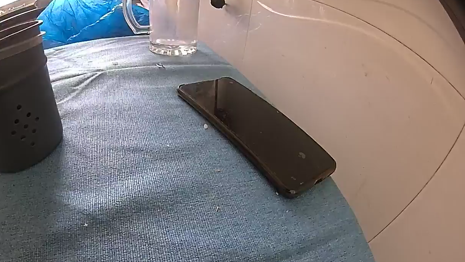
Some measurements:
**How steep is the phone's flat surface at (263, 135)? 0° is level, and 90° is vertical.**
4 degrees

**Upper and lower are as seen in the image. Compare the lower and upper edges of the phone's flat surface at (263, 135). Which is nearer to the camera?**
The lower edge

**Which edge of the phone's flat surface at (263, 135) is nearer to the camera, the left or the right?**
The left edge

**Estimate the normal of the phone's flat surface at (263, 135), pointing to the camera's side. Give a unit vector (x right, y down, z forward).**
[0.18, -0.79, -0.58]

